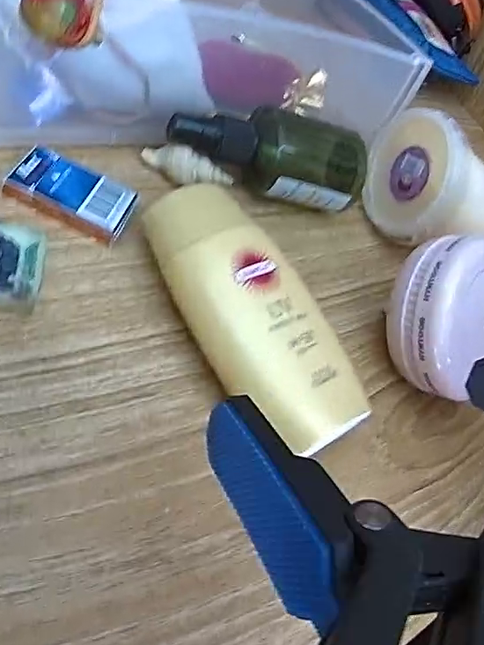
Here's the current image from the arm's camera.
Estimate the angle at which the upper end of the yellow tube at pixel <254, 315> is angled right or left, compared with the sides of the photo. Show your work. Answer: Ends: upper <159, 196>; lower <342, 437>
Result: Left by 37 degrees.
